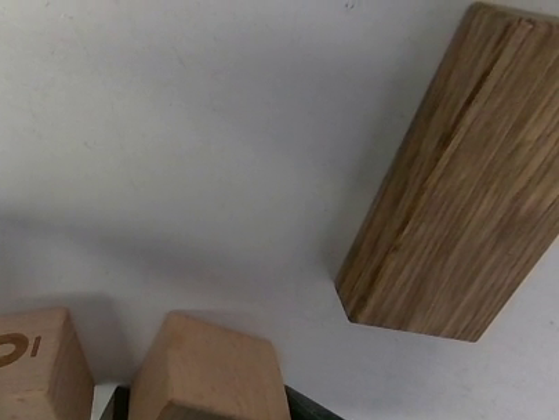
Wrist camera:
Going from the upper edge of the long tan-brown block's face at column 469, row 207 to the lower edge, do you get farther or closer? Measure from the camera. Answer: farther
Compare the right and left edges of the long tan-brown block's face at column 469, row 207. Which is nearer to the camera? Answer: left
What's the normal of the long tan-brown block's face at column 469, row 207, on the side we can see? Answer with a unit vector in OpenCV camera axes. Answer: [0.17, 0.46, -0.87]
